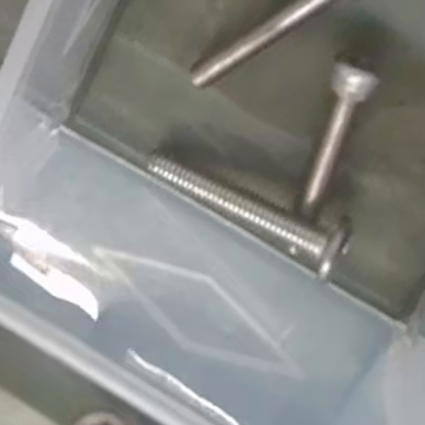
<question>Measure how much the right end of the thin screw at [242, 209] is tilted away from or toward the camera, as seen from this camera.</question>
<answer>0 deg</answer>
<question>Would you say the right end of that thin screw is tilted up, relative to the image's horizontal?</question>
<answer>no</answer>
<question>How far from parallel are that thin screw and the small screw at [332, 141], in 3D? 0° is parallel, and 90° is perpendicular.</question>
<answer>85 deg</answer>
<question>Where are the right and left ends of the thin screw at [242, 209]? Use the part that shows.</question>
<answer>[340, 257] and [147, 162]</answer>
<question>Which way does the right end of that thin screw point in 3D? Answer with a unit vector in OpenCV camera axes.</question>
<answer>(0.91, 0.41, -0.02)</answer>
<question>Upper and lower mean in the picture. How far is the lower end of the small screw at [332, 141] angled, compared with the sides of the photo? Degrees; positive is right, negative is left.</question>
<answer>-19</answer>
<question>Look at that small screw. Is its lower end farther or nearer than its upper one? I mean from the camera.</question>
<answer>farther</answer>
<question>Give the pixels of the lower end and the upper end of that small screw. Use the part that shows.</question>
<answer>[305, 217] and [358, 66]</answer>
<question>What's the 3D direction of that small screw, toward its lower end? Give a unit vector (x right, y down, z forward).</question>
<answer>(-0.27, 0.81, 0.52)</answer>
